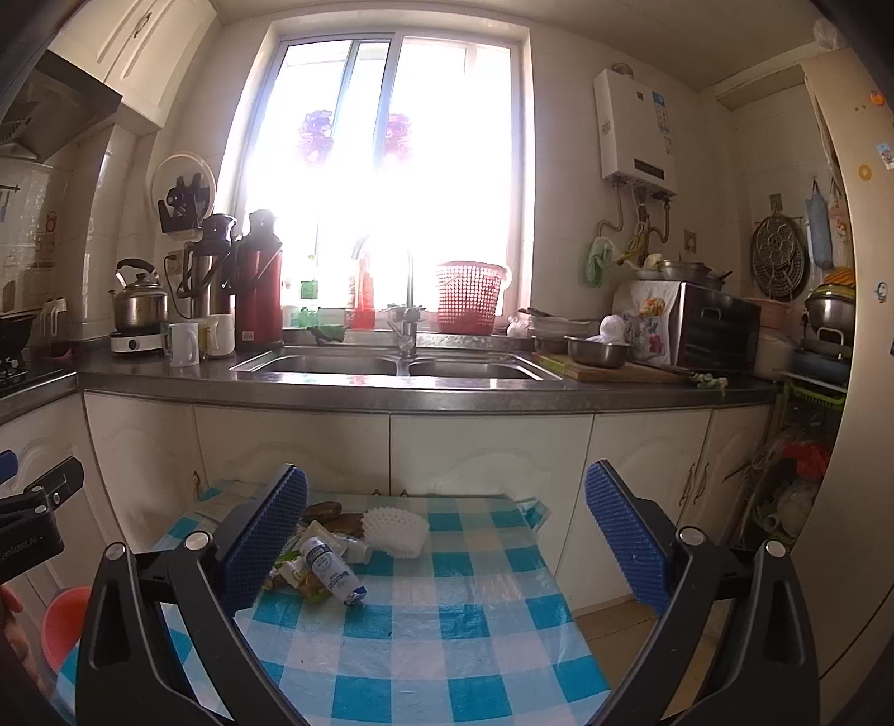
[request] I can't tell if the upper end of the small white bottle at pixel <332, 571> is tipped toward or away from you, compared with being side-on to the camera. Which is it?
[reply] away from me
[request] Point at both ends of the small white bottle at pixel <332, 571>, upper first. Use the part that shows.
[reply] <306, 539> and <359, 601>
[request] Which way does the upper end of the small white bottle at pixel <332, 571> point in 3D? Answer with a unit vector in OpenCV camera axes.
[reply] (-0.73, -0.53, 0.44)
